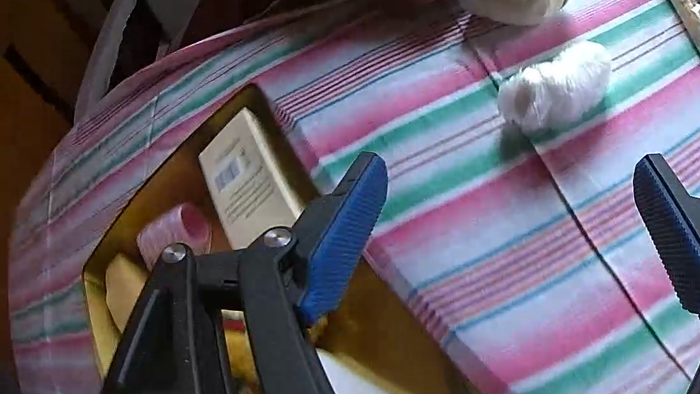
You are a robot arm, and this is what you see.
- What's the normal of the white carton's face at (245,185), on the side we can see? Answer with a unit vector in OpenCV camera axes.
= [-0.49, -0.28, -0.83]
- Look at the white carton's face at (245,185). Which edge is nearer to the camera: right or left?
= right
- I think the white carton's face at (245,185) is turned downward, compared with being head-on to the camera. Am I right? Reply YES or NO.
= NO
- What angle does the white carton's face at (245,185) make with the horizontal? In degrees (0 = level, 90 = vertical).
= 5°
